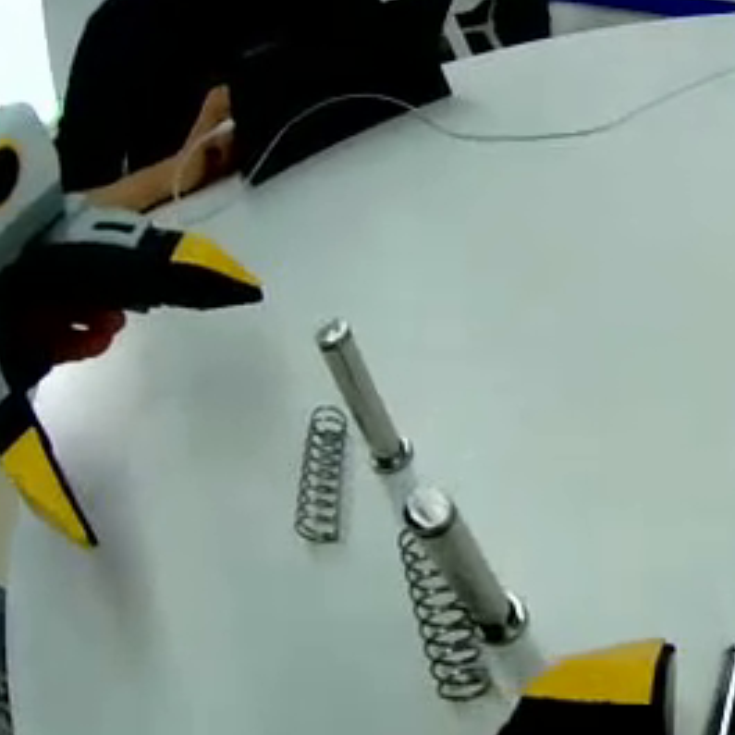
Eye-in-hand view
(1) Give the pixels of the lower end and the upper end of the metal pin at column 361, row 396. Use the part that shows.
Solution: column 400, row 468 and column 327, row 322
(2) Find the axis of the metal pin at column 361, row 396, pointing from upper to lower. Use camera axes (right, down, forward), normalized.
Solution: x=0.36, y=0.73, z=0.58
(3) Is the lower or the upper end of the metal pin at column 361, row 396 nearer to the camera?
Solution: Upper.
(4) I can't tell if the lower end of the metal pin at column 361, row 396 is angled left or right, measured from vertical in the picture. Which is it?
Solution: Right.
